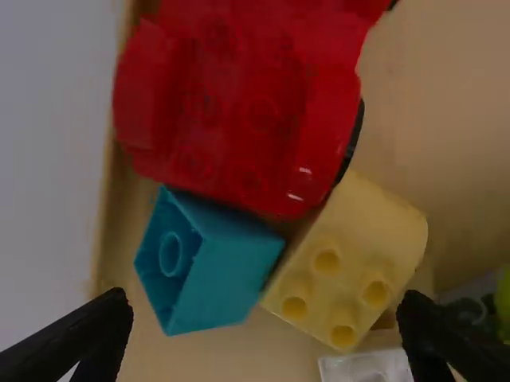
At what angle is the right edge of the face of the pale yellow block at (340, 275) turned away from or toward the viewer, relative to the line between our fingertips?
Toward by 5°

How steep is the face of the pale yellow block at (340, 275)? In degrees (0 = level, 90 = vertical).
1°

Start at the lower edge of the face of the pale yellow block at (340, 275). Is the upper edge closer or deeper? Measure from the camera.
Closer

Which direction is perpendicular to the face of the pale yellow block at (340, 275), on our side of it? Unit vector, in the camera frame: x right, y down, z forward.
(-0.12, 0.21, -0.97)

